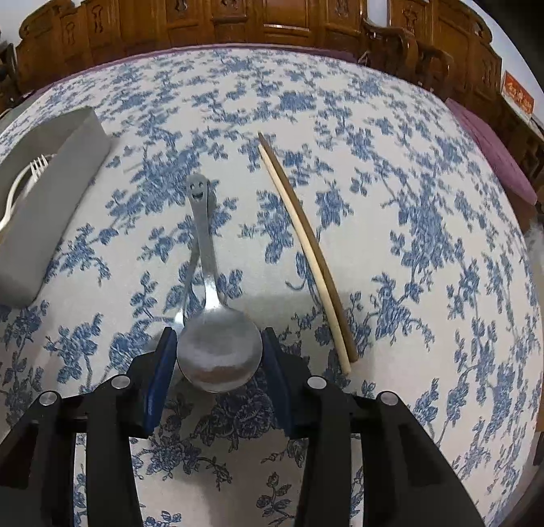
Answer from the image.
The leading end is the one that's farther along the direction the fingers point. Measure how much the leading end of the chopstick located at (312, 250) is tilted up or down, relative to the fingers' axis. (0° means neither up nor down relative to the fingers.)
up by 49°
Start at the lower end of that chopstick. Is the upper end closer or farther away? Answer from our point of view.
farther away
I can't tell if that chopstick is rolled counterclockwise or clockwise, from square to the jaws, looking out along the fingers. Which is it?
counterclockwise
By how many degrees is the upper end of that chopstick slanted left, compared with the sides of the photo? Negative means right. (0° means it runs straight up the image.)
22
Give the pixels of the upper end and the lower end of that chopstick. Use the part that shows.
(255, 134) and (352, 372)
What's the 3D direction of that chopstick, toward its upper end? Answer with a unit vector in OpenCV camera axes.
(-0.28, -0.87, 0.41)
